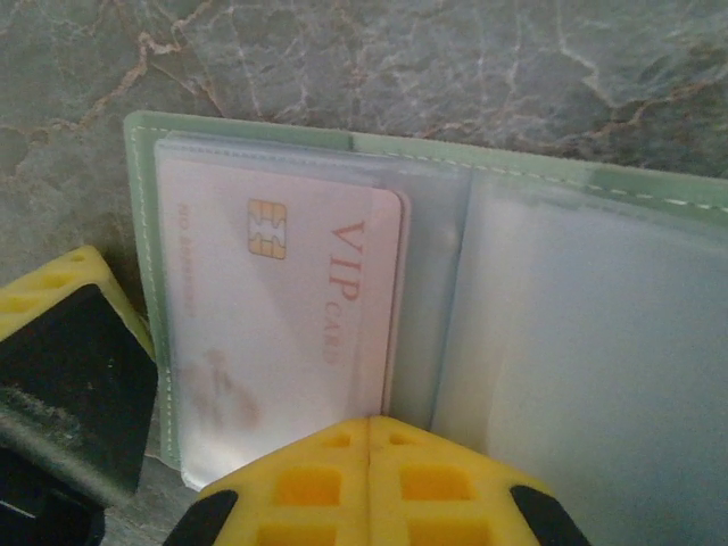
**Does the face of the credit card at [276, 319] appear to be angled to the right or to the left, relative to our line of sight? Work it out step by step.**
Normal (right, down, forward): [-0.43, 0.24, -0.87]
Result: To the left.

